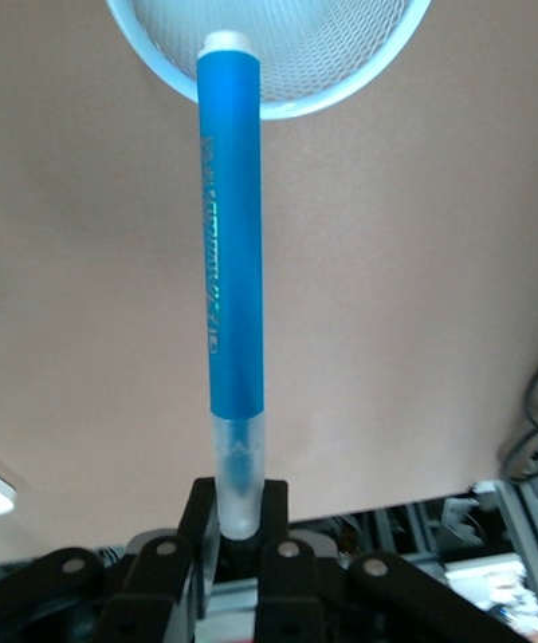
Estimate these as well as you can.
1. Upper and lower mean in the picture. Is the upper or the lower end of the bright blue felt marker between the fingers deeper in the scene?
Lower.
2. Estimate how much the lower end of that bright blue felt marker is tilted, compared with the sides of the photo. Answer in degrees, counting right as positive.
1
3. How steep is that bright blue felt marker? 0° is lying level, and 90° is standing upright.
34°.
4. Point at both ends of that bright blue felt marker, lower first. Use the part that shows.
240,539 and 228,31
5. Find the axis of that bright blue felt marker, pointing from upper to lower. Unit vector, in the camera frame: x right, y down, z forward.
(0.00, 0.96, 0.28)
